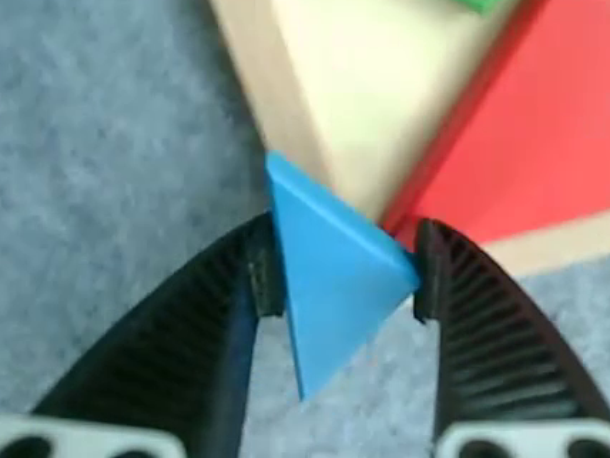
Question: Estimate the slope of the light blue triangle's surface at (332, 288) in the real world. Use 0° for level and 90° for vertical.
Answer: 2°

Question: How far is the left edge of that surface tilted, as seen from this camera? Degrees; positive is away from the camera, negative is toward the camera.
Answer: 0

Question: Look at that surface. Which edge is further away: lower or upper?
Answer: the lower edge

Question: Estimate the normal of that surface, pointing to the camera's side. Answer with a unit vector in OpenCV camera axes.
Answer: x=-0.04, y=0.55, z=-0.84

